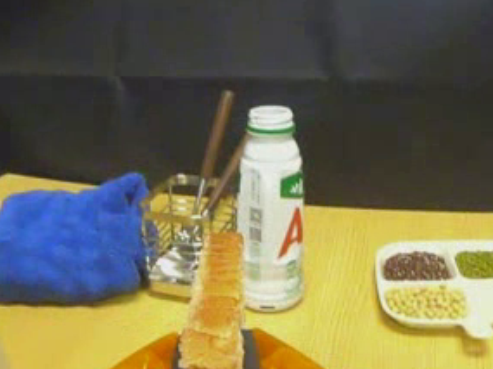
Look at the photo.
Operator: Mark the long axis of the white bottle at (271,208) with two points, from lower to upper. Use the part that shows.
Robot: (272,310) and (268,106)
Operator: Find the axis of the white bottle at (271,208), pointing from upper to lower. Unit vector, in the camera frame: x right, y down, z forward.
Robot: (0.03, 0.97, 0.26)
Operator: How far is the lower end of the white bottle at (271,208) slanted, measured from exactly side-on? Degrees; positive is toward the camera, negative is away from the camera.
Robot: -19
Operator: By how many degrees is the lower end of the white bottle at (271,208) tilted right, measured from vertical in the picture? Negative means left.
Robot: 1
